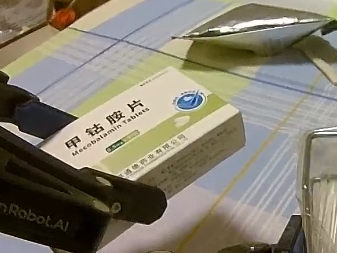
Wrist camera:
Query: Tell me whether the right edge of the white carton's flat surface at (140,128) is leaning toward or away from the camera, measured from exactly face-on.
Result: Toward.
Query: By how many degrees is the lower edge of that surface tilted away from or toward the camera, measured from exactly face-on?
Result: 50° toward.
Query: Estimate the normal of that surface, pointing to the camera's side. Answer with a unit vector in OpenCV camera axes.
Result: [-0.22, -0.74, -0.63]
